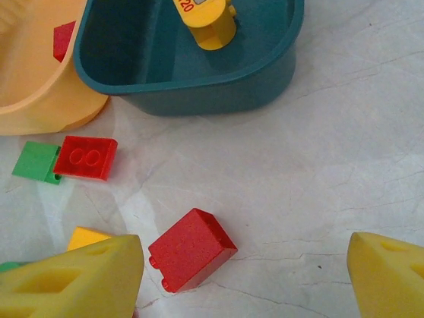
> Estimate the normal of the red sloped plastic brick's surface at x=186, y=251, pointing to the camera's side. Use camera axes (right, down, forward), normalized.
x=-0.34, y=-0.30, z=-0.89
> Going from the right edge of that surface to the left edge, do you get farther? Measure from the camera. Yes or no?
yes
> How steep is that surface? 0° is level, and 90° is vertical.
1°
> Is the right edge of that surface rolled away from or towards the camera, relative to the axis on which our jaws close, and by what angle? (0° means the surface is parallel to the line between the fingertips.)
towards by 14°
